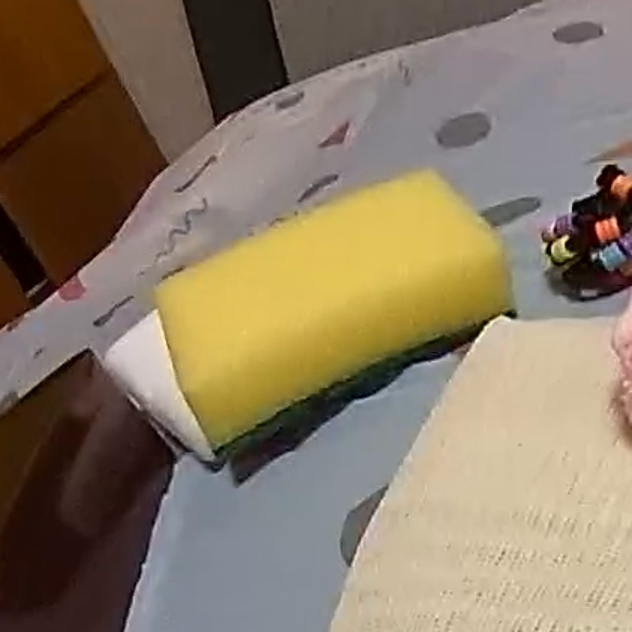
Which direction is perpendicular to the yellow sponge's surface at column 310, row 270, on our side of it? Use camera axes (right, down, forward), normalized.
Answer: x=-0.27, y=-0.75, z=-0.60
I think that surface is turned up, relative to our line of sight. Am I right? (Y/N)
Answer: Y
